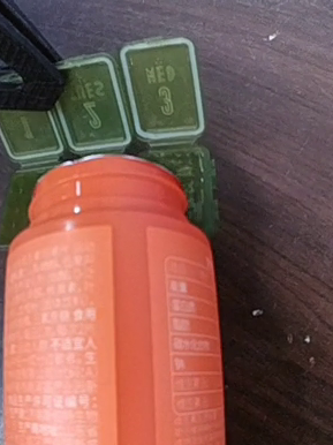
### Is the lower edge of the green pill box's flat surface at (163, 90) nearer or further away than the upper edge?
Further away.

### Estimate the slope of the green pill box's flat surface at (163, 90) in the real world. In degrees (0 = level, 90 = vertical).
59°.

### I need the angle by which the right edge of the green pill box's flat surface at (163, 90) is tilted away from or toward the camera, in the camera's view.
Toward the camera by 4°.

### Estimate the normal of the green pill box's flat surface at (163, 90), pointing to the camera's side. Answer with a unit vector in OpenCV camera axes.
(-0.07, 0.57, -0.82)

